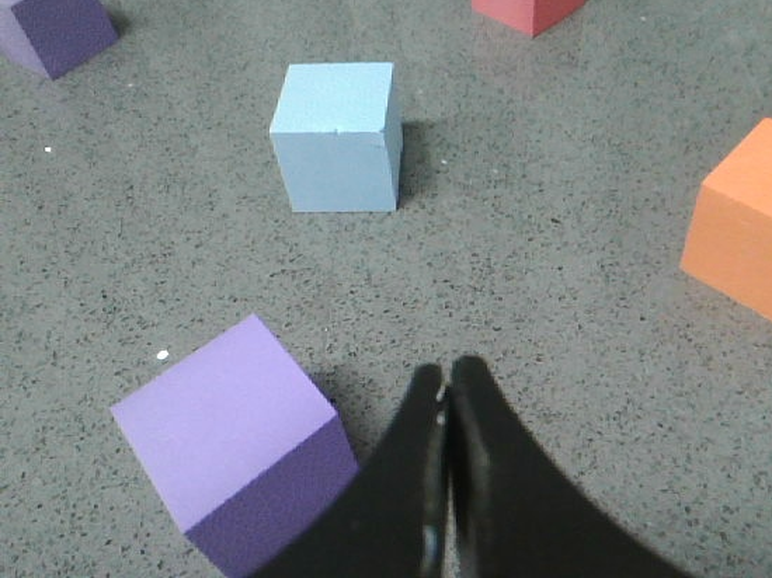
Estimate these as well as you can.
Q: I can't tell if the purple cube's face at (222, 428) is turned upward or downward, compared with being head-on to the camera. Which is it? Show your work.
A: Normal (right, down, forward): [-0.13, -0.59, -0.80]
Result: up
